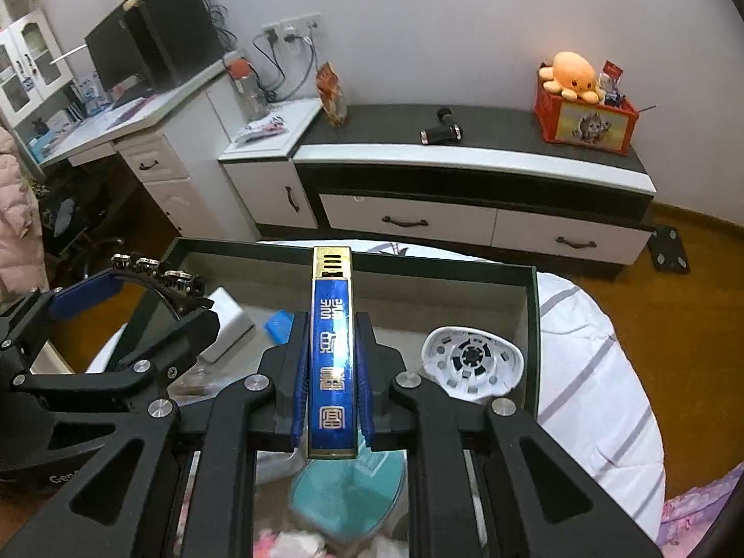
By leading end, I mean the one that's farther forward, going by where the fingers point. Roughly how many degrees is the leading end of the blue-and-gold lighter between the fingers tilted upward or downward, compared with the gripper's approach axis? Up by 39°
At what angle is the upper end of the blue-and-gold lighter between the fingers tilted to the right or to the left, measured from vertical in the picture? 0°
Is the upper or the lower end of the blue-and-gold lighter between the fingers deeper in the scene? Upper
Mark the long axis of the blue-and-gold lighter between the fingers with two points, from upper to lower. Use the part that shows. (x=332, y=246) and (x=332, y=460)
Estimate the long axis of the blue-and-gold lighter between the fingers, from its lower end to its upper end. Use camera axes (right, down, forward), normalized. [-0.07, -0.87, 0.49]
